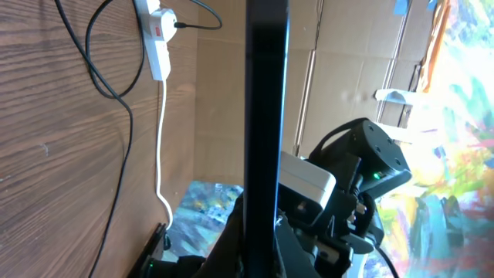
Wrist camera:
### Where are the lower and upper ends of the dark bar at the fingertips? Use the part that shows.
(257, 277) and (268, 0)

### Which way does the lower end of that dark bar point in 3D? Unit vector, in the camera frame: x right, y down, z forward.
[-0.02, 0.94, 0.33]

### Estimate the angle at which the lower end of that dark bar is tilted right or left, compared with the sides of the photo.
left by 2 degrees

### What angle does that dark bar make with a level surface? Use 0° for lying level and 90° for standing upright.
4 degrees

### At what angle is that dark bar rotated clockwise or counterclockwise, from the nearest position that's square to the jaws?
0 degrees

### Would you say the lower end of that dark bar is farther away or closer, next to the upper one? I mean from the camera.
farther away

